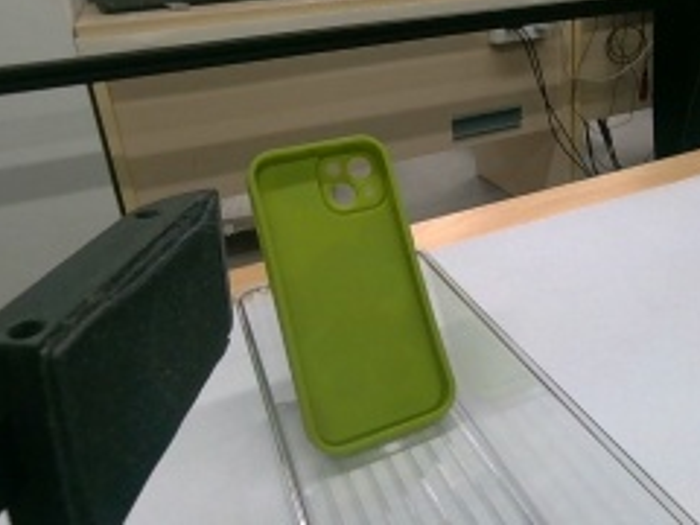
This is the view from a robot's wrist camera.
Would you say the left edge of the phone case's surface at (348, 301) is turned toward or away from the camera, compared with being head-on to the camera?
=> Toward.
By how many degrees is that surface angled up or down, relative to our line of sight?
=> Up by 7°.
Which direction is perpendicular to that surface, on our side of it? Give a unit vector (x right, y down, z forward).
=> (0.15, -0.18, -0.97)
